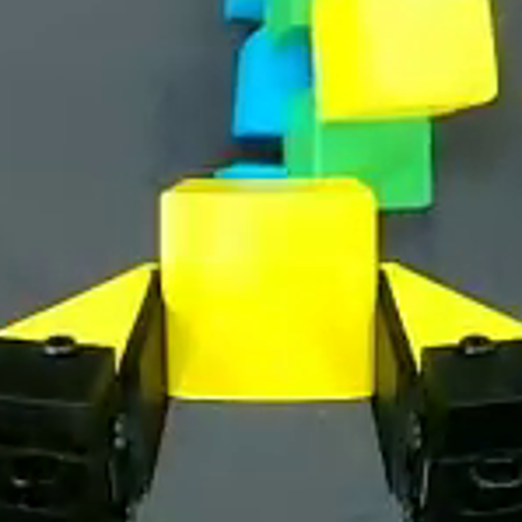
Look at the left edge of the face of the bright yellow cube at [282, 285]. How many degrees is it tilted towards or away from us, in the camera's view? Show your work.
Normal (right, down, forward): [0.10, -0.03, -0.99]
Result: Towards by 7 degrees.
